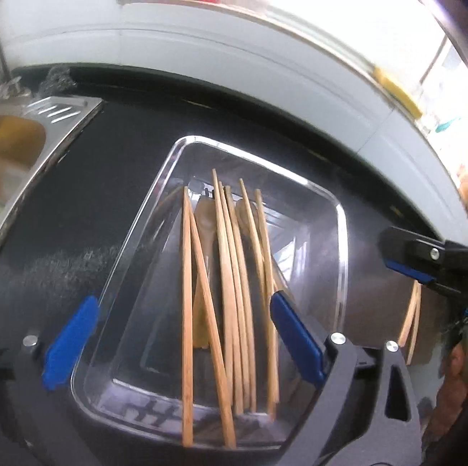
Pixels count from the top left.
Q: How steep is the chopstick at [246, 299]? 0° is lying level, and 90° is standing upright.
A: 2 degrees
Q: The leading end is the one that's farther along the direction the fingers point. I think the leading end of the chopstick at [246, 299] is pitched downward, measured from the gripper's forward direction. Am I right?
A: no
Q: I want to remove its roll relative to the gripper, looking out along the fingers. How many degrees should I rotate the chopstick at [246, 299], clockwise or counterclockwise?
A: turn it clockwise by 5 degrees
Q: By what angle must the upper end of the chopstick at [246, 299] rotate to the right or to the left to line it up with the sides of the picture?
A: turn it to the right by 7 degrees
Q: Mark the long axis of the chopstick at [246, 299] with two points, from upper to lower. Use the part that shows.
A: [227, 185] and [253, 412]
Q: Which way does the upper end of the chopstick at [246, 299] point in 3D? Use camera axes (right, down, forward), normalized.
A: (-0.16, -0.93, 0.33)
